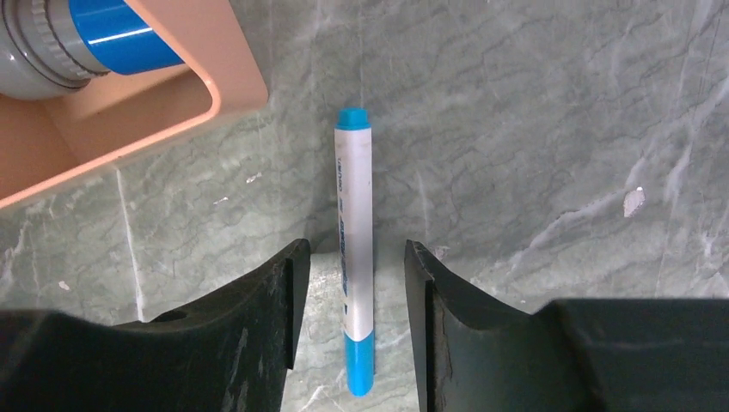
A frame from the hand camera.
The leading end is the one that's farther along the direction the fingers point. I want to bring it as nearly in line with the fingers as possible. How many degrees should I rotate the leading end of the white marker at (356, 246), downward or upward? Turn it 57 degrees downward
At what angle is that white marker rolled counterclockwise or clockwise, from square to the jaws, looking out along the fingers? 1 degree counterclockwise
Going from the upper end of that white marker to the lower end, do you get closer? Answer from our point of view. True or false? False
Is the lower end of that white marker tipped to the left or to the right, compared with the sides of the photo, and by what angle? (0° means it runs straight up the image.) 2 degrees to the right
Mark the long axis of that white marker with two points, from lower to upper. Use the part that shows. (360, 396) and (352, 108)
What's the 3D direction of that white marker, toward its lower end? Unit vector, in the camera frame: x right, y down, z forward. x=0.02, y=0.95, z=0.30
